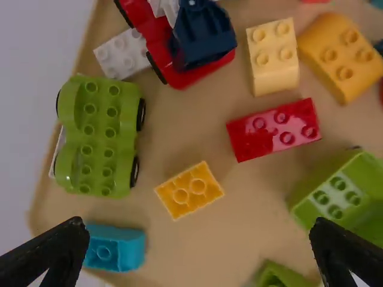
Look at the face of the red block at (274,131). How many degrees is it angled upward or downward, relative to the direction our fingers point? 19° up.
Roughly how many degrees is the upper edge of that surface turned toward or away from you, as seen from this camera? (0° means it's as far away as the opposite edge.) 3° toward.
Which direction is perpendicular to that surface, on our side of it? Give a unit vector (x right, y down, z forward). x=-0.16, y=0.11, z=-0.98
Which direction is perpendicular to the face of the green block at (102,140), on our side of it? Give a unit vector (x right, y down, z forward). x=0.07, y=0.17, z=-0.98
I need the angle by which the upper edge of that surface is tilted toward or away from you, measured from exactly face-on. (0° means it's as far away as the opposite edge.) 9° toward.
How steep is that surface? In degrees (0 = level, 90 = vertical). 12°.
